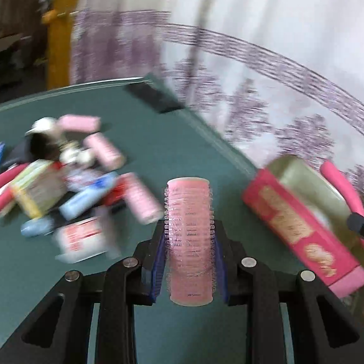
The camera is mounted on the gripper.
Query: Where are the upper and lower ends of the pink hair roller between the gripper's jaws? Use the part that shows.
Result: 188,177 and 194,306
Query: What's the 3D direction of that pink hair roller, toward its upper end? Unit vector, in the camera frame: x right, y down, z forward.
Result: [-0.04, -0.98, 0.21]
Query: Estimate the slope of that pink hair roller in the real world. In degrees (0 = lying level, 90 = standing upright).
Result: 30°
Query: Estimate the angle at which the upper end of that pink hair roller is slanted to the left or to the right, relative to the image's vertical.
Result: 3° left
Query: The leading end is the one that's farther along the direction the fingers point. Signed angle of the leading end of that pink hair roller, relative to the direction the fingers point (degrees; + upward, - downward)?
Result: 60
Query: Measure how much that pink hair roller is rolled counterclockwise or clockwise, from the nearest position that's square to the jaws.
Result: 3° CCW
